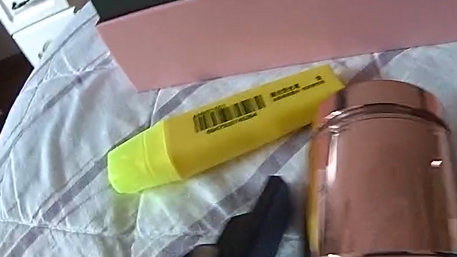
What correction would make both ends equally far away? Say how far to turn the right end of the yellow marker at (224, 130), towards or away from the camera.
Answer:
Turn it 3 degrees away from the camera
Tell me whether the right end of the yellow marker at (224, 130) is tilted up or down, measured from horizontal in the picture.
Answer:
Up
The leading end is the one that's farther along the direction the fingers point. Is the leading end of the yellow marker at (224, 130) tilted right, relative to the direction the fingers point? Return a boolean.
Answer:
True
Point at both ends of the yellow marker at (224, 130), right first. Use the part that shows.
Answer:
(342, 78) and (109, 182)
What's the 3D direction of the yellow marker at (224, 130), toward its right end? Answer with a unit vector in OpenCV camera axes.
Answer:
x=0.91, y=-0.40, z=-0.03
